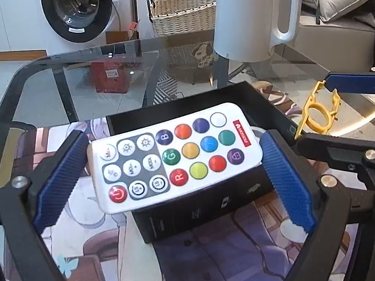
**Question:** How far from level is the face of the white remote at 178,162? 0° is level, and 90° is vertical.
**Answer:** 21°

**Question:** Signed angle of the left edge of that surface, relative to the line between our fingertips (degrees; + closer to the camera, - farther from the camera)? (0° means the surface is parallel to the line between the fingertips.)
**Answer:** 0

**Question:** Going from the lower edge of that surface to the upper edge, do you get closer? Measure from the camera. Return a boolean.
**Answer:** false

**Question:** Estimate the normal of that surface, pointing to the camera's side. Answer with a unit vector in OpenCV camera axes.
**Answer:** [0.06, -0.37, -0.93]

